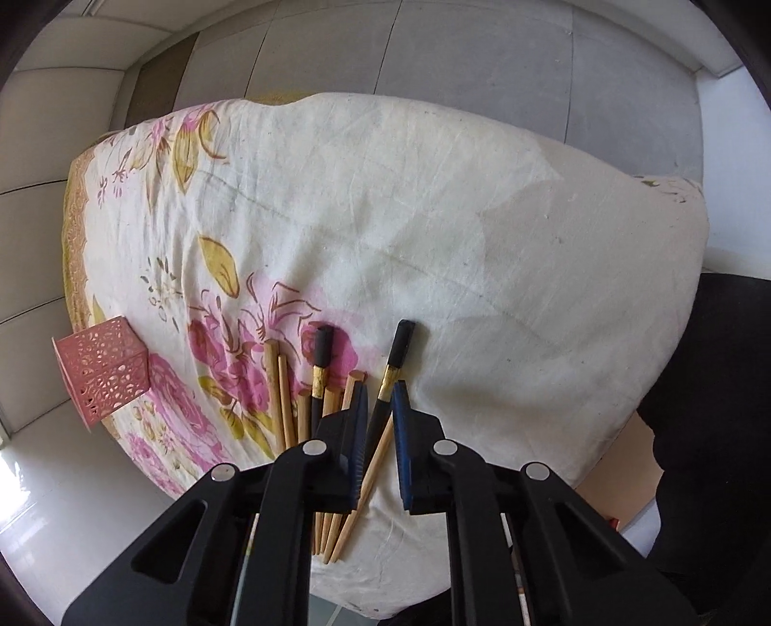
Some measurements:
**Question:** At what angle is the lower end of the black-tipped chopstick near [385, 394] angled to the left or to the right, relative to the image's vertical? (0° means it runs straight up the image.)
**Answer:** 16° left

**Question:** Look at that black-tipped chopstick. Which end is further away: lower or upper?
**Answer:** lower

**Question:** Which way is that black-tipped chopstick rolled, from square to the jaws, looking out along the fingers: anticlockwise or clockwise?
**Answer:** clockwise

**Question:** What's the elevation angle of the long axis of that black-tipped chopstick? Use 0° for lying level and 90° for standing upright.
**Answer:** 0°

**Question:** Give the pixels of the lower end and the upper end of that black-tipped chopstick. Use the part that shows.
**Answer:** [364, 467] and [406, 319]

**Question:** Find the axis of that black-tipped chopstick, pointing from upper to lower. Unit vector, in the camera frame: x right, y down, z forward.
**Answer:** (-0.22, 0.90, 0.37)

